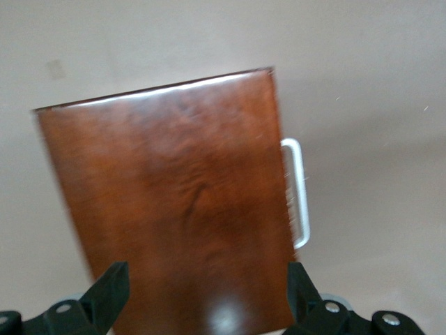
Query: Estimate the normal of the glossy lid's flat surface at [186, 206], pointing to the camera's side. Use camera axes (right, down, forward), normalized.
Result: x=0.09, y=0.22, z=-0.97
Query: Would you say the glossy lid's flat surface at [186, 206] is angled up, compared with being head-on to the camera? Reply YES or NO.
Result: NO
